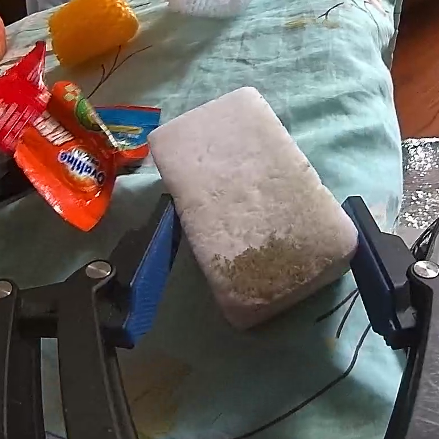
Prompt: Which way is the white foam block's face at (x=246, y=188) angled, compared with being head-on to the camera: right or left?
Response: left

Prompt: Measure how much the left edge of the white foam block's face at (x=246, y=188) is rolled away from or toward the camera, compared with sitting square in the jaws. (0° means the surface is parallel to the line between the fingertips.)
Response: away by 8°

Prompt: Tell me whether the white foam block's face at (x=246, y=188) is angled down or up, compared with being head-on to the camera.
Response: up

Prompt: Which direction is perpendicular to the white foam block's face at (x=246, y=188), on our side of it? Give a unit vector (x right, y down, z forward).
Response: x=-0.23, y=-0.36, z=-0.90

